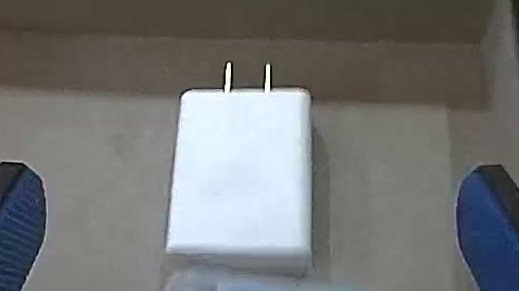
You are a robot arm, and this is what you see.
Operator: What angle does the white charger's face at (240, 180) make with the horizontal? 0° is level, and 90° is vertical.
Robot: 2 degrees.
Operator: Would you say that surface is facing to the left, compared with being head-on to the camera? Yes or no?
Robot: Yes.
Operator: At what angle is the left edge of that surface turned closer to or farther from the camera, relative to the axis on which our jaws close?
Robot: Farther from the camera by 8 degrees.
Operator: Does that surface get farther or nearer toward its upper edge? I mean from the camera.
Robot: Farther.
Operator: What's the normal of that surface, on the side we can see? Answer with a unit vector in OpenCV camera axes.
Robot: x=-0.13, y=-0.39, z=-0.91
